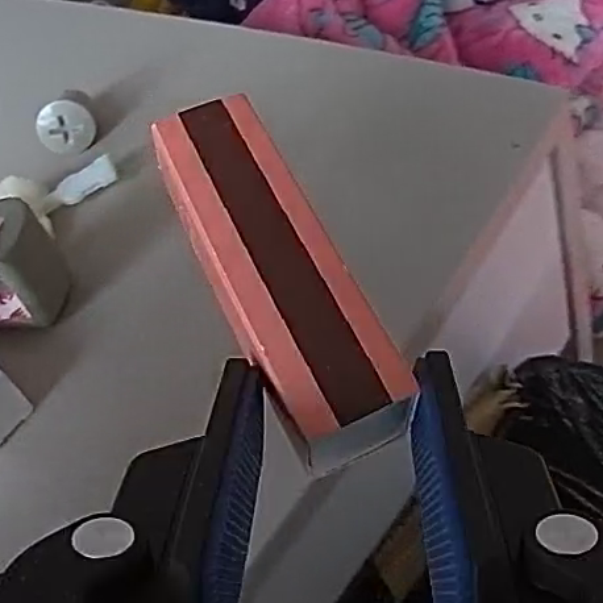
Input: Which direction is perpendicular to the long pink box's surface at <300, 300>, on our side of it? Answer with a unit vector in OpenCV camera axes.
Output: [0.02, -0.54, -0.84]
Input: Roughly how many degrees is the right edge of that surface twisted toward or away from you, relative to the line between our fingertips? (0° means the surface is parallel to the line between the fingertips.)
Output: 3 degrees away from me
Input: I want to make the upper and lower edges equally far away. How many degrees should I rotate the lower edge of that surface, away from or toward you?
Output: turn it 33 degrees away from me
